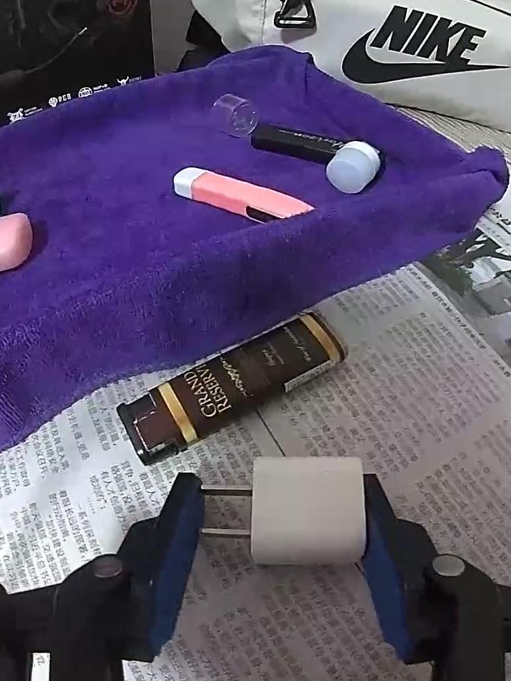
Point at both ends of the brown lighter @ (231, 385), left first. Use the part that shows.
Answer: (130, 443) and (332, 327)
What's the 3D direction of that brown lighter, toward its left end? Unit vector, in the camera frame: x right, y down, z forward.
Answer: (-0.83, 0.46, -0.31)
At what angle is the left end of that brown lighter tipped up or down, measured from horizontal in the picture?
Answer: 30° down.
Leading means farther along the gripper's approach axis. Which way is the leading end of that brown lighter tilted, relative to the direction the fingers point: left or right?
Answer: Right.
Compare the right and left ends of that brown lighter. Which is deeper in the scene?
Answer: Right.
